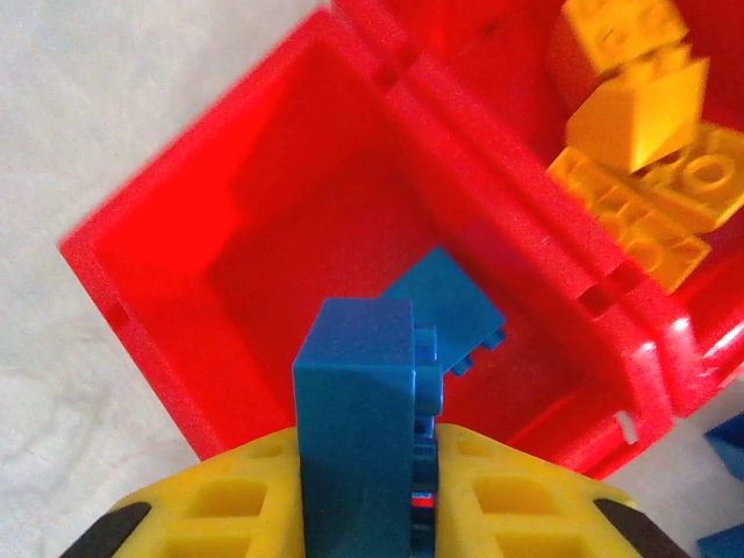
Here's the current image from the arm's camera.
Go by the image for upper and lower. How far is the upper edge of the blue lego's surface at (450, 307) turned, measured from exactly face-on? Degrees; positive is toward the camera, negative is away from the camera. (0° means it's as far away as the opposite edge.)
-2
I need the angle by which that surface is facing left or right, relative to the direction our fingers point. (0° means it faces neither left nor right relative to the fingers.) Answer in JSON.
{"direction": "left", "degrees": 12}
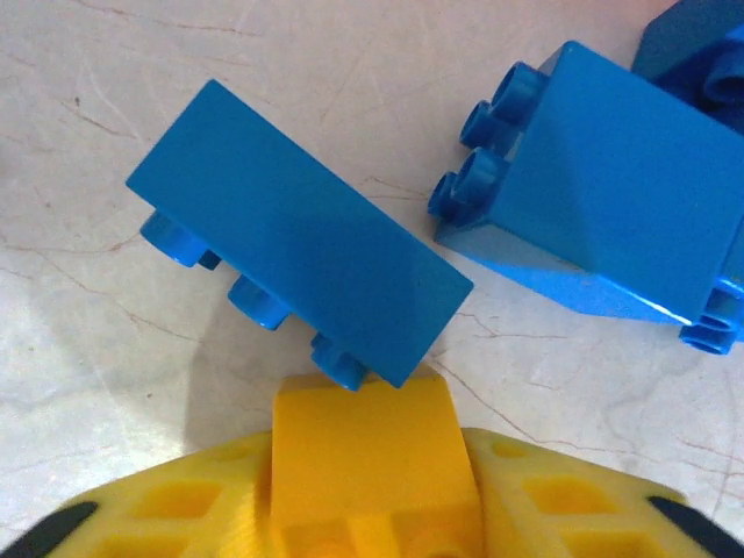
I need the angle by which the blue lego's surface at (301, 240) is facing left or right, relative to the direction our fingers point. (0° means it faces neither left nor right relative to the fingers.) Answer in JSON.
{"direction": "right", "degrees": 9}
